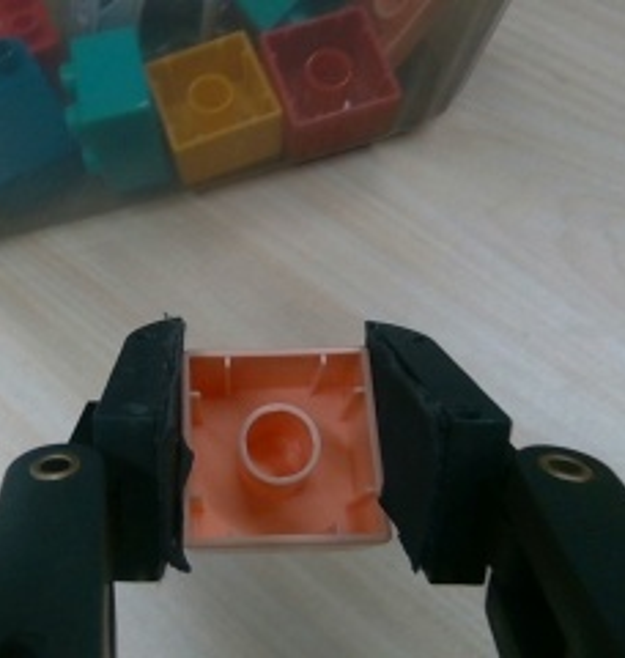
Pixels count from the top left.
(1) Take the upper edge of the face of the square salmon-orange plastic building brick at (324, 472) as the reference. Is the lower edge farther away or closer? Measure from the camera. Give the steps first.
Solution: Normal (right, down, forward): [0.18, -0.39, -0.90]
Result: closer
